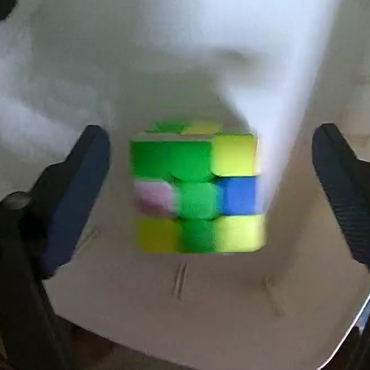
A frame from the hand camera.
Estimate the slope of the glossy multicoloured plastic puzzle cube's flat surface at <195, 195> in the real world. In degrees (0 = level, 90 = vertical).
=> 2 deg
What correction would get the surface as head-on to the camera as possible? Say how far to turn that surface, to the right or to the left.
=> turn it right by 3 deg
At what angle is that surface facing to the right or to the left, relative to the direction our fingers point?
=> left by 1 deg
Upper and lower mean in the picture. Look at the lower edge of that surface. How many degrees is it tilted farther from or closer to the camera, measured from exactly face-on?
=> farther by 13 deg
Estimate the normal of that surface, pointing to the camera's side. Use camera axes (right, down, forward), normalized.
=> [-0.09, 0.20, -0.98]
